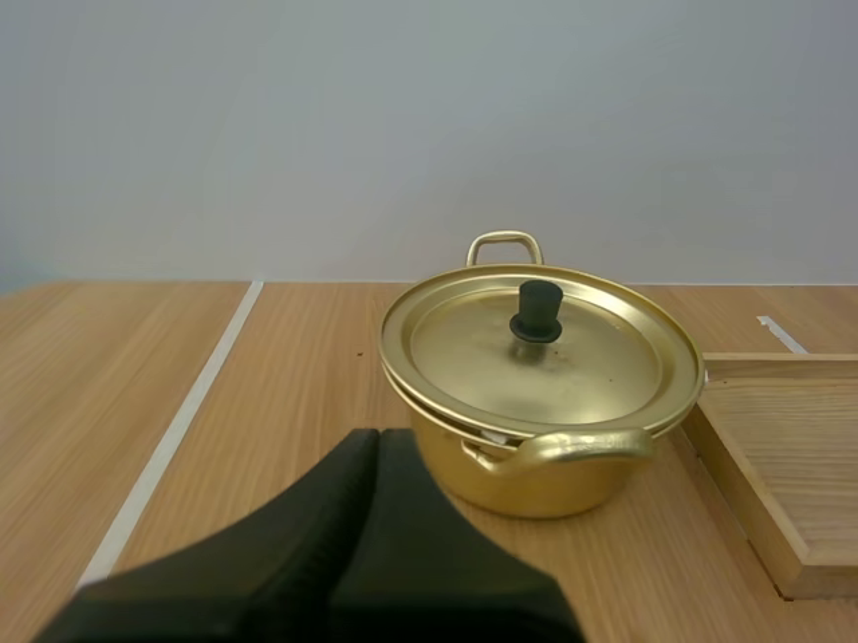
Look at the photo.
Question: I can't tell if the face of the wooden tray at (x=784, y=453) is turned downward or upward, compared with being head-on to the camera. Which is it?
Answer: Up

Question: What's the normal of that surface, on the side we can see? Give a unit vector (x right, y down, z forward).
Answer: [0.00, -0.85, -0.52]

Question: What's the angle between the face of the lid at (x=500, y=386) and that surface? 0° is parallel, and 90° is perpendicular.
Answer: 3 degrees

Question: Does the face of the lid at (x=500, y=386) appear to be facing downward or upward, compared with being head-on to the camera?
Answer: Up

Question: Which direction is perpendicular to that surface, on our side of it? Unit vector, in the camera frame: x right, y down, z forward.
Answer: [0.00, -0.88, -0.48]

